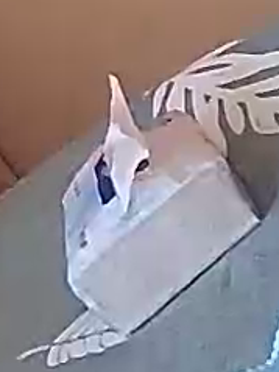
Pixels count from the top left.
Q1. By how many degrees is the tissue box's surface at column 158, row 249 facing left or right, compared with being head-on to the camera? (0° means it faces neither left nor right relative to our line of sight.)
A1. Right by 3°

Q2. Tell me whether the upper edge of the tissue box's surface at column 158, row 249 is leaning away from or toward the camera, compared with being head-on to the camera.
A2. Toward the camera

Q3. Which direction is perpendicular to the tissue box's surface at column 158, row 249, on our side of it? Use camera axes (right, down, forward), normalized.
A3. [0.03, 0.23, -0.97]

